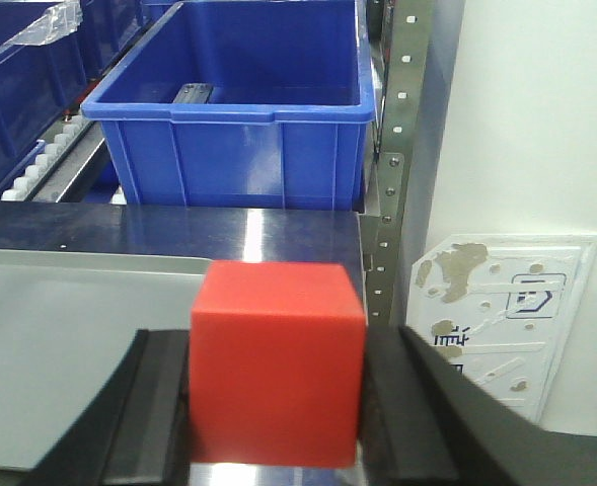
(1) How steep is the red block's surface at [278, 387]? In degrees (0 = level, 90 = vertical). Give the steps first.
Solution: Normal (right, down, forward): (0.14, 0.41, -0.90)
Up: (0.01, -0.84, -0.54)
Result: 82°
